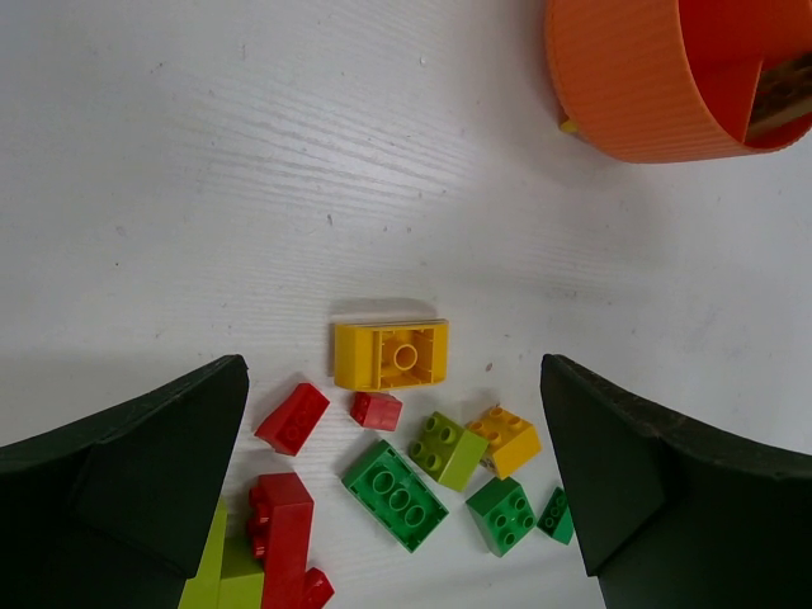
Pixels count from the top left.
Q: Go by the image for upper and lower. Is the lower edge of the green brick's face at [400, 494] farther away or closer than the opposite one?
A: Farther away.
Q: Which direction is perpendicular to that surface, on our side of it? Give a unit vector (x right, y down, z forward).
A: x=0.44, y=0.12, z=-0.89
